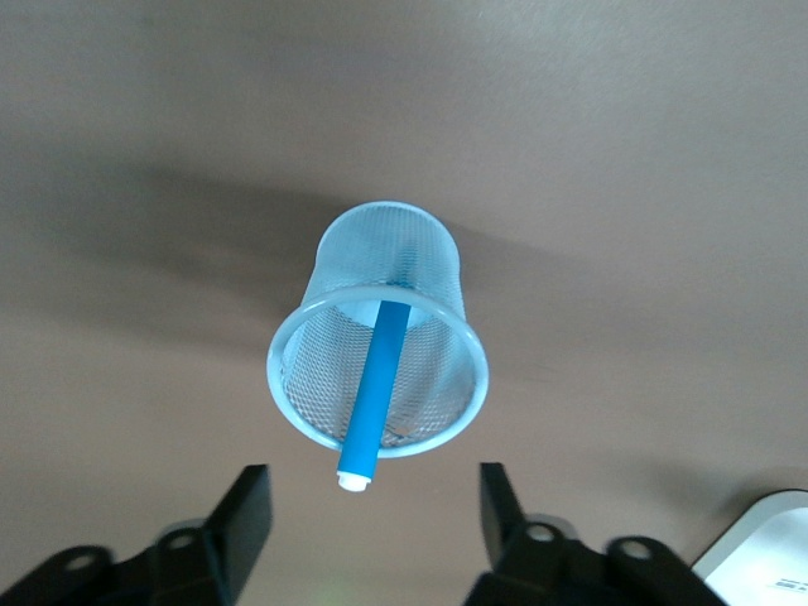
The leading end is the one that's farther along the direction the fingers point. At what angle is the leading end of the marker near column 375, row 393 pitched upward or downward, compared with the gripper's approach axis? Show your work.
Ends: upper column 397, row 301; lower column 351, row 491
Axis, lower to upper (right, down, forward): [0.22, -0.91, 0.35]
Fingers: [0.00, -0.11, 0.99]
Result: 63° upward.
